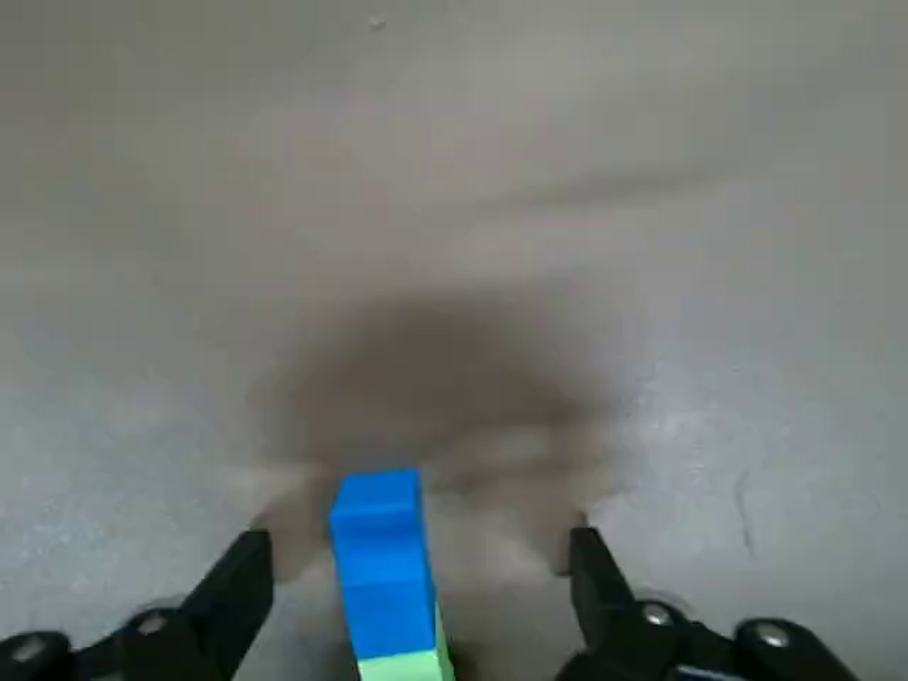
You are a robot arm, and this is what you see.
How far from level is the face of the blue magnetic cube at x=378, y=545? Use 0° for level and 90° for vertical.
16 degrees
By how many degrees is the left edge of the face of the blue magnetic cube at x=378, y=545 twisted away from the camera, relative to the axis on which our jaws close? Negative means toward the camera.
-2
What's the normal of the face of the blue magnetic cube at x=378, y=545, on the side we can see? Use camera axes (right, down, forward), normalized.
(0.02, -0.07, -1.00)
